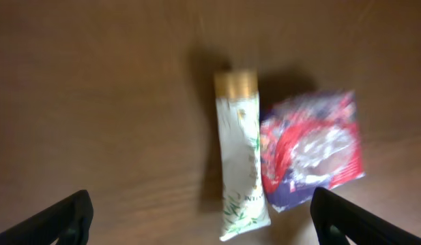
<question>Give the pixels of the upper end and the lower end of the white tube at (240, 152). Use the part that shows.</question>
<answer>(233, 72) and (247, 240)</answer>
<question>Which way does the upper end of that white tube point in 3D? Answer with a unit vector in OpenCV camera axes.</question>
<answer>x=-0.12, y=-0.94, z=-0.32</answer>
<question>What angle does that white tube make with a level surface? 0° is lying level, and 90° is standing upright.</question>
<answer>5°.</answer>
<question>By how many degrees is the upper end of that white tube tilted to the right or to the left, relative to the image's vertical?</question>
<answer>To the left by 5°.</answer>
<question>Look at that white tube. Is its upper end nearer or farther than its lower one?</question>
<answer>Nearer.</answer>
